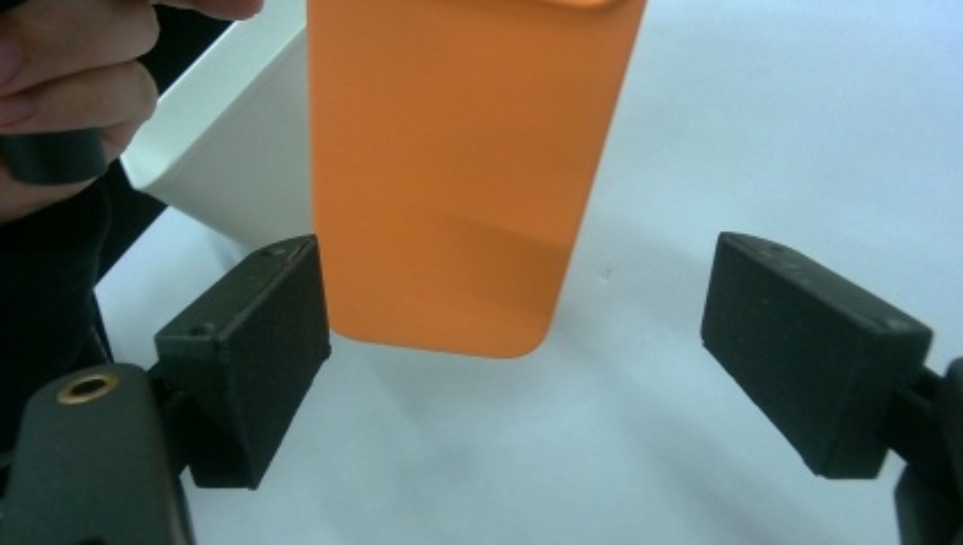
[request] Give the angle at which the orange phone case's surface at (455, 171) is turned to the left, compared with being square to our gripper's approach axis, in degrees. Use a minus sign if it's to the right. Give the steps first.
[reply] Normal (right, down, forward): [-0.05, 0.54, -0.84]
Fingers: [-0.01, -0.31, 0.95]
Result: 3
